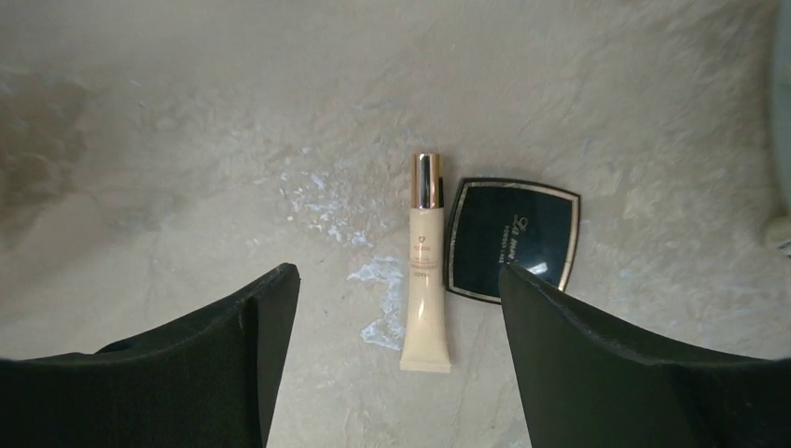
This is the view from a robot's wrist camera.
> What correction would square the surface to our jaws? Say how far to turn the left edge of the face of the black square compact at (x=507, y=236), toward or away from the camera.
Turn it toward the camera by 6 degrees
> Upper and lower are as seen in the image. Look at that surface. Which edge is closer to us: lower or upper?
Upper
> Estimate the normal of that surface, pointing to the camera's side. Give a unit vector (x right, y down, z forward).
x=-0.12, y=0.11, z=-0.99
